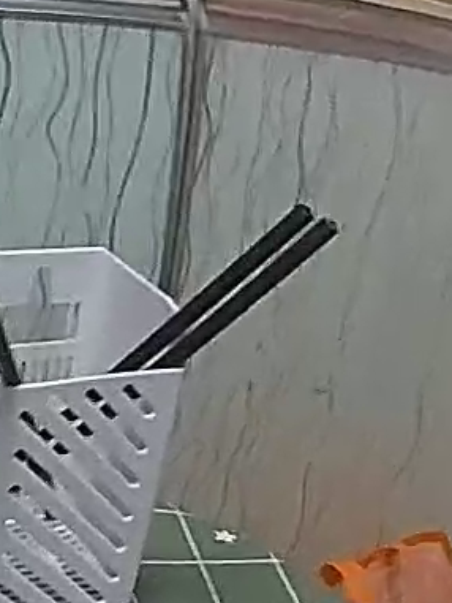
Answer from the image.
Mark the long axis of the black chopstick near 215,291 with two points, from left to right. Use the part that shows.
120,374 and 309,208

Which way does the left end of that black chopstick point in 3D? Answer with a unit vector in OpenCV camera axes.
[-0.73, 0.61, 0.30]

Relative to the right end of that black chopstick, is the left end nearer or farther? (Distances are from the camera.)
Farther.

